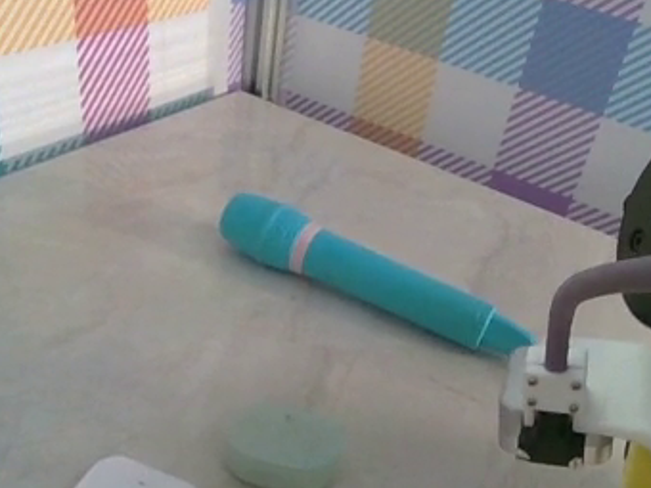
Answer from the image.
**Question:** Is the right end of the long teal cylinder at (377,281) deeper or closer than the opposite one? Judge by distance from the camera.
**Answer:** closer

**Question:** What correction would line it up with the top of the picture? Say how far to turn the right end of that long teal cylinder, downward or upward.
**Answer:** turn it upward by 24°

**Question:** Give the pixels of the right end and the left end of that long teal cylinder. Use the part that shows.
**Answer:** (532,349) and (222,212)

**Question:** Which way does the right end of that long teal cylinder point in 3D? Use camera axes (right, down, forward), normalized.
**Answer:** (0.88, 0.38, -0.29)

